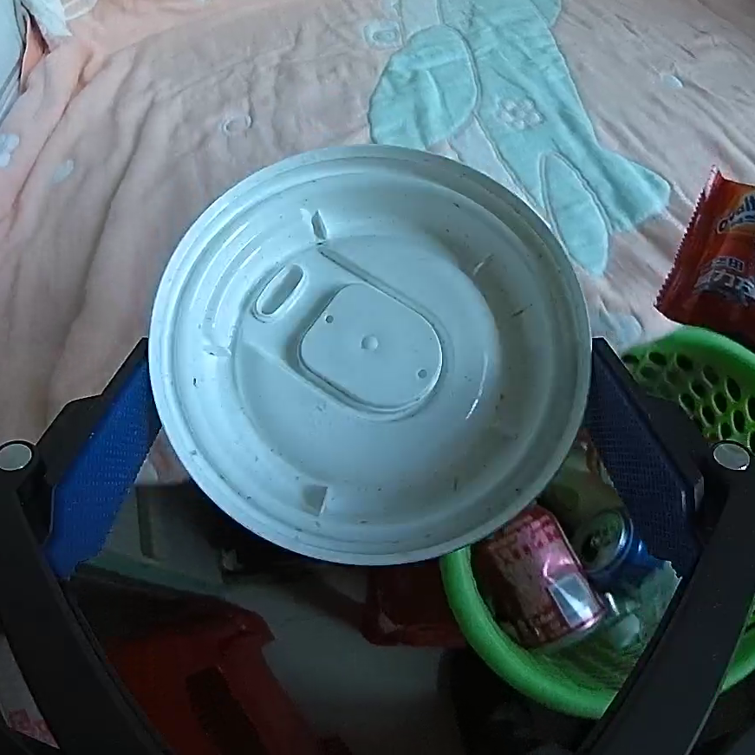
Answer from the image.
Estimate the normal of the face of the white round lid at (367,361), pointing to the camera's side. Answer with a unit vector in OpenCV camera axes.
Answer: (0.03, -0.27, -0.96)
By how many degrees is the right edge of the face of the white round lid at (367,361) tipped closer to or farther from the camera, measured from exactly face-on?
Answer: 1° farther from the camera.
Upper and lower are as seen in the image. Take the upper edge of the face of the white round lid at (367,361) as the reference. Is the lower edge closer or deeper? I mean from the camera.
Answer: Closer.
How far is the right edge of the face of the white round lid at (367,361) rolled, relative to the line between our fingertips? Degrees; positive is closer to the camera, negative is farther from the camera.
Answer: 0
